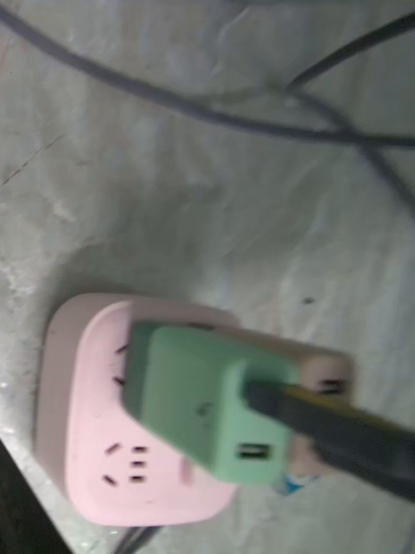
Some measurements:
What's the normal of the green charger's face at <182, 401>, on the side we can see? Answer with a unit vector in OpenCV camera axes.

[-0.59, -0.05, -0.80]

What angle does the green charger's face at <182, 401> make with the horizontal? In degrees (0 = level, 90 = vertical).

87°

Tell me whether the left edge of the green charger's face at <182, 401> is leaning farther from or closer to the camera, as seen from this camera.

Farther

